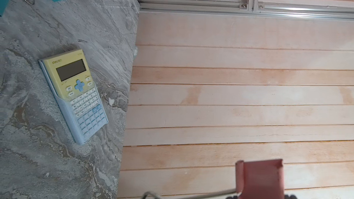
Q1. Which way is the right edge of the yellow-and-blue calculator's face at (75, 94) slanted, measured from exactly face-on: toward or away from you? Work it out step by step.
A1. Normal (right, down, forward): x=0.94, y=0.01, z=-0.34
Result: Away.

